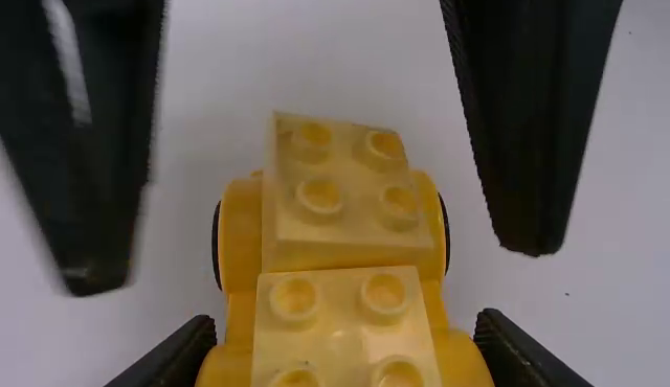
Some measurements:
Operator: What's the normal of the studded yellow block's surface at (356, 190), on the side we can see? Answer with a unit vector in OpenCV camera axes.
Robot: (0.18, -0.54, -0.82)
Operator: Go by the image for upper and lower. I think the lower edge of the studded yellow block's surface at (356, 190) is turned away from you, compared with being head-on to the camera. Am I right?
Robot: No
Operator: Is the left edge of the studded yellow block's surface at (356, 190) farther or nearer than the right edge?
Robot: Nearer
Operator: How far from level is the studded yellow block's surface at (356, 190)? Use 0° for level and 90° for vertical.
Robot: 14°
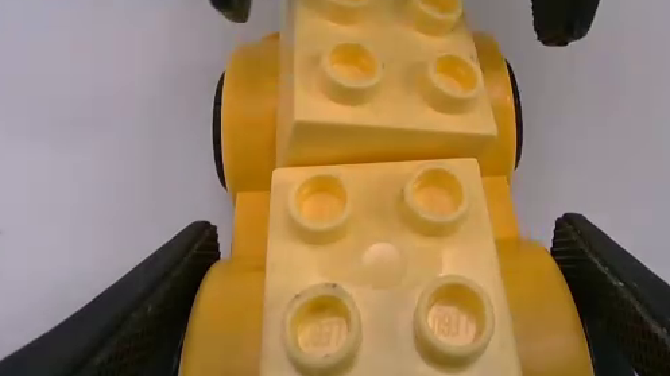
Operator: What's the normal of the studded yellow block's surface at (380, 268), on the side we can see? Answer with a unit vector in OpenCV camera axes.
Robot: (0.01, -0.47, -0.88)
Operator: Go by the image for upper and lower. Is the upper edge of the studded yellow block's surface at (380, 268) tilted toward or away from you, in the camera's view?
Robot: Away from me
